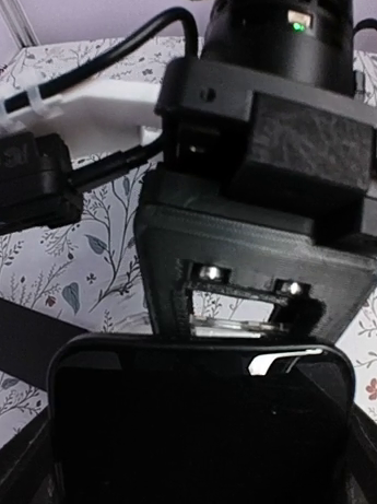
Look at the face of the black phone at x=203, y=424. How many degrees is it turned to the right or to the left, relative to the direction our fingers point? 2 degrees right
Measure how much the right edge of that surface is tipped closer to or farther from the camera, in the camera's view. 3 degrees farther
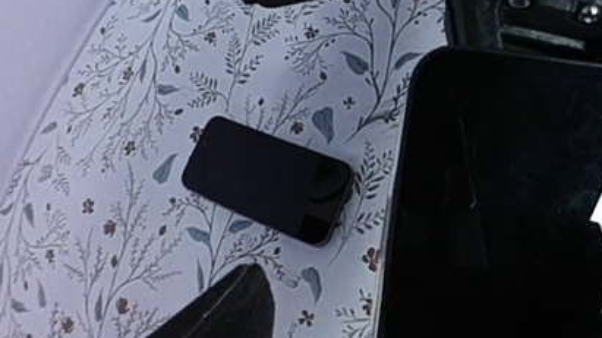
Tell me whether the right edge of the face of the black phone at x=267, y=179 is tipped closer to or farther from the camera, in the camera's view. closer
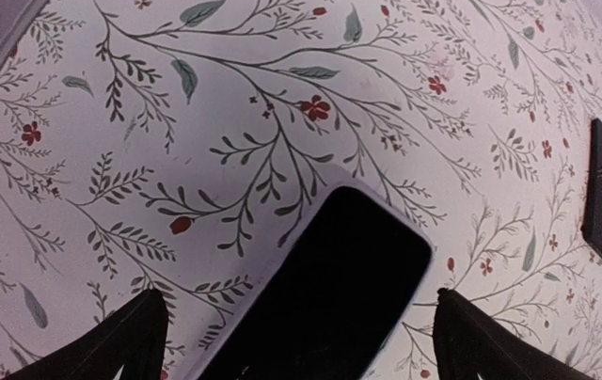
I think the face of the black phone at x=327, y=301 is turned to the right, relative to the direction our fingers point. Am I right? yes
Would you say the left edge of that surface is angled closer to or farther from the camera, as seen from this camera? closer
